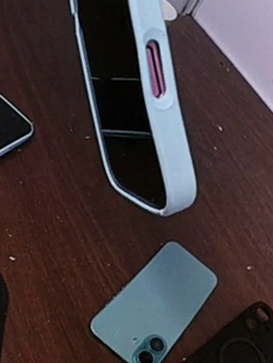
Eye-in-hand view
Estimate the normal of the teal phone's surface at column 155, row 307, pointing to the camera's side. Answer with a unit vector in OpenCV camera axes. x=0.39, y=-0.61, z=-0.69
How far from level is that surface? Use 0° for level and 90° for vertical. 1 deg
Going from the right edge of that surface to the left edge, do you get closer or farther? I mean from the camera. Closer
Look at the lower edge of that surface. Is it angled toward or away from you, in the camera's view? Toward
